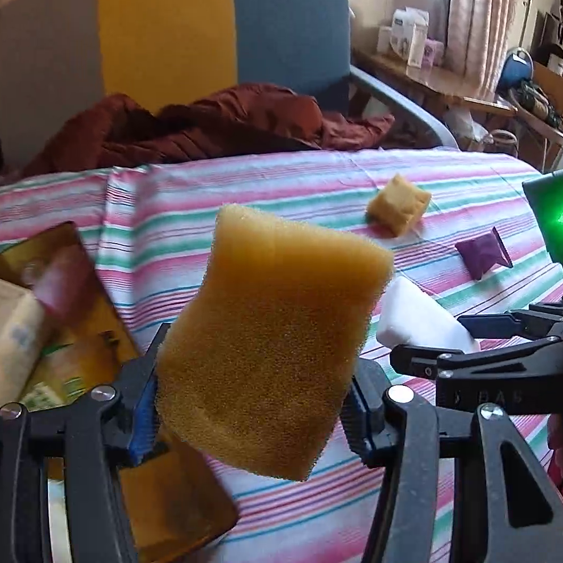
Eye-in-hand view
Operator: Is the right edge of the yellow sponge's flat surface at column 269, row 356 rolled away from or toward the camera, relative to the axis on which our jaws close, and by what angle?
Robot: Toward by 6°
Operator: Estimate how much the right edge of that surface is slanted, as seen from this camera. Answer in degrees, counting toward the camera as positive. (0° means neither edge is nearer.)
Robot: 2
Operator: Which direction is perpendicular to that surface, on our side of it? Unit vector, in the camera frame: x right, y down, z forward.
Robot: (0.01, -0.12, -0.99)
